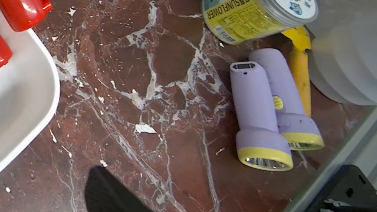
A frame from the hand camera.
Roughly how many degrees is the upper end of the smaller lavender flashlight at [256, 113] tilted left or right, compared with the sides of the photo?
13° left.
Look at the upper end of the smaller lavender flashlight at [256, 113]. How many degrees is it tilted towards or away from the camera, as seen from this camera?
22° away.
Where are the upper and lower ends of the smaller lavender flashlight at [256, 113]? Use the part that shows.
[244, 61] and [269, 170]
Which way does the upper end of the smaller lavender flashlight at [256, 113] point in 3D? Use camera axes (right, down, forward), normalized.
(-0.02, -0.92, 0.38)
